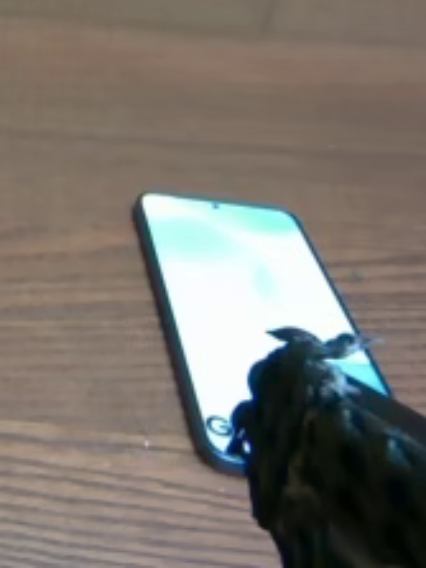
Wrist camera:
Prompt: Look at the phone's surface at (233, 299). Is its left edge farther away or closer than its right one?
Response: Closer

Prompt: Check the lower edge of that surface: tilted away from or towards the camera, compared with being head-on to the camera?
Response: Towards

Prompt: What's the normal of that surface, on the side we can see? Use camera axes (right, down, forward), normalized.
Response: (0.30, -0.75, -0.60)

